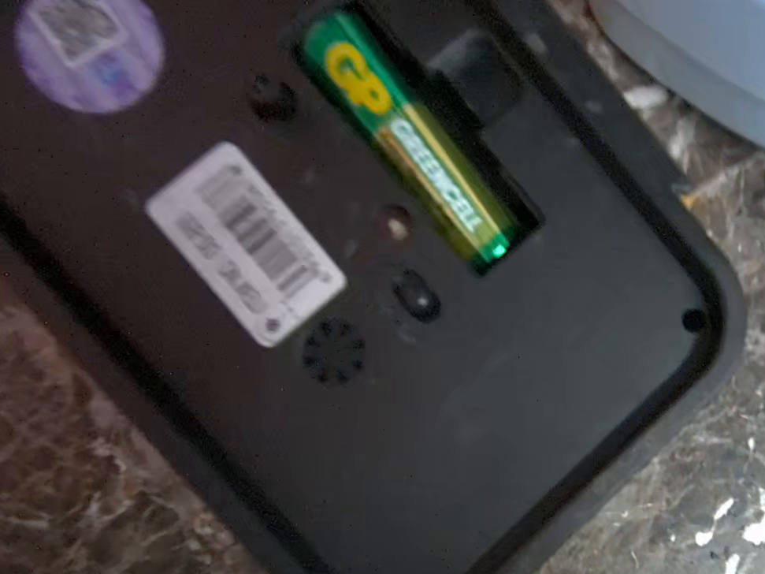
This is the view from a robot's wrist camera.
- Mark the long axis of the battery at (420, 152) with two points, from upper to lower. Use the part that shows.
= (318, 18) and (501, 258)
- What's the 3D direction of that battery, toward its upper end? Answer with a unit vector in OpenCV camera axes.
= (-0.58, -0.73, 0.36)
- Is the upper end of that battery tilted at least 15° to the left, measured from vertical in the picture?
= yes
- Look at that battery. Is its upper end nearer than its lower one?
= no
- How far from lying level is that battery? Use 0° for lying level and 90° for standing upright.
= 3°
